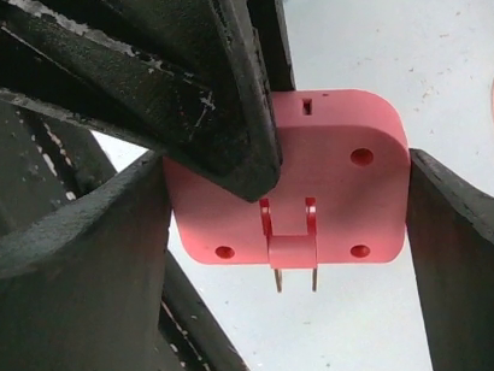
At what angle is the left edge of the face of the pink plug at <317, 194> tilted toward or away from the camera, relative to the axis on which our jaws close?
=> 0°
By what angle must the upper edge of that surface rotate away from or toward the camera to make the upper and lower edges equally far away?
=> turn it 42° away from the camera
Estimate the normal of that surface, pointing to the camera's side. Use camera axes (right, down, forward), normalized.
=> (-0.08, 0.65, -0.76)
